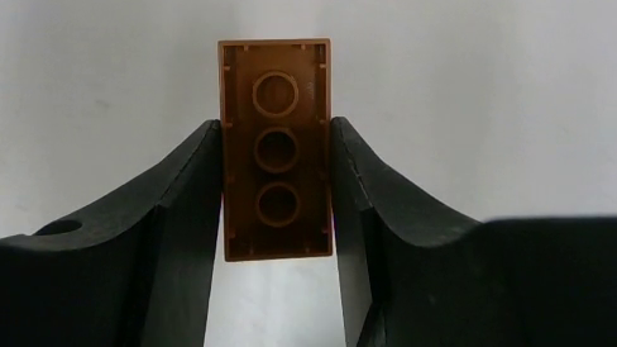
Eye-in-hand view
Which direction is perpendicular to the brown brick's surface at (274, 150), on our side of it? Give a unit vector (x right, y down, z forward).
x=0.14, y=0.15, z=-0.98
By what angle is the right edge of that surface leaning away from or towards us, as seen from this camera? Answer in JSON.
{"direction": "away", "degrees": 4}
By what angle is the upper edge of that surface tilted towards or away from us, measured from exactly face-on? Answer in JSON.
{"direction": "towards", "degrees": 6}
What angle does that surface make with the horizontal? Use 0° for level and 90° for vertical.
7°
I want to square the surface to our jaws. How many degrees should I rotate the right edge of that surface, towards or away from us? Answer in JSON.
{"turn": "towards", "degrees": 7}
